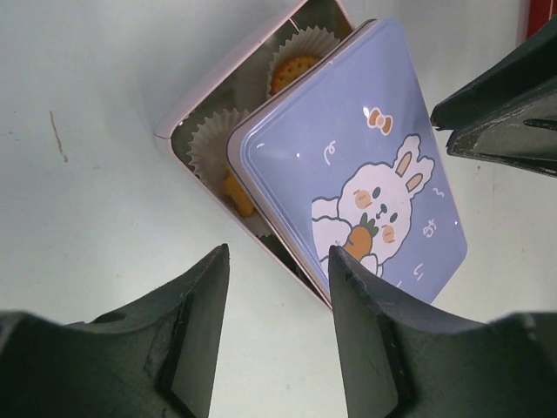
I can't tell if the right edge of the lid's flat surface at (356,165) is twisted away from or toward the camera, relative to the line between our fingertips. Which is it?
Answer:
Away from the camera
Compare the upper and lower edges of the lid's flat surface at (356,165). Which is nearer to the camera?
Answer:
The upper edge
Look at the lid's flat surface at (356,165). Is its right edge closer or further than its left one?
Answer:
Further
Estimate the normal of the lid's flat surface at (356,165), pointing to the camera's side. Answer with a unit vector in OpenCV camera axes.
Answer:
x=0.51, y=0.21, z=-0.83
